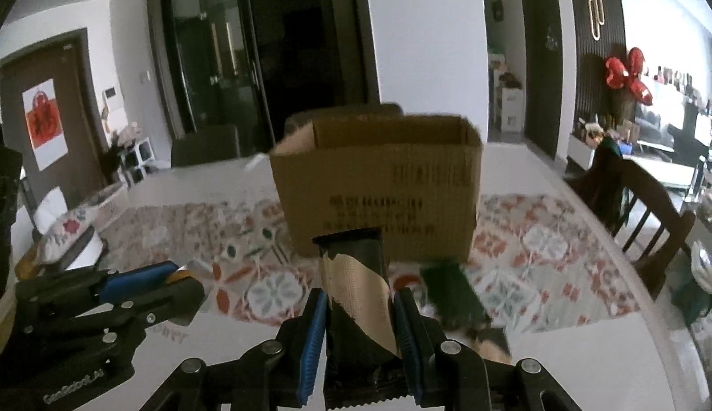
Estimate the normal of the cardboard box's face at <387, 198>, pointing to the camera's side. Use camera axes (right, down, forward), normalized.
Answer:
(-0.23, 0.53, -0.82)
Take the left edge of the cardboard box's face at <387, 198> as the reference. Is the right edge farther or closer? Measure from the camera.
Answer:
Closer
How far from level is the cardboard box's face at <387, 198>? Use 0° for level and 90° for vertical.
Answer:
89°
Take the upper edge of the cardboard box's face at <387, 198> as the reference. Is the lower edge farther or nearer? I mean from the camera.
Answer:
Farther
